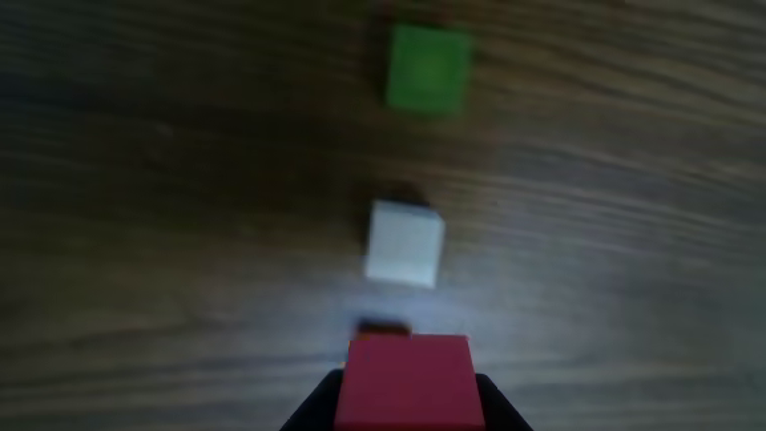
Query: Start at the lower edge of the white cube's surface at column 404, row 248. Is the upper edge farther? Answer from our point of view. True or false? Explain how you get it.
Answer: Normal (right, down, forward): [0.01, 0.24, -0.97]
Result: false
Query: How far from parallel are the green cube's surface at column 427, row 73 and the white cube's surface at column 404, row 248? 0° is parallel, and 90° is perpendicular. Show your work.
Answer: Normal (right, down, forward): [0.04, 0.15, -0.99]
Other normal: [0.01, 0.24, -0.97]
Result: 6 degrees
